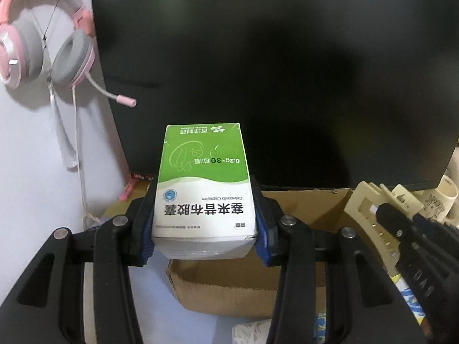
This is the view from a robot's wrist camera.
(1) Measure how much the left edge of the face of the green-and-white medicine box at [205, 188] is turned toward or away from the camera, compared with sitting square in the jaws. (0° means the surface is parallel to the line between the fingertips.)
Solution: 3 degrees away from the camera.
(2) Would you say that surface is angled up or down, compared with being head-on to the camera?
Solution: Up.
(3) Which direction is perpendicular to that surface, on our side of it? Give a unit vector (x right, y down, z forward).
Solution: [0.05, -0.57, -0.82]
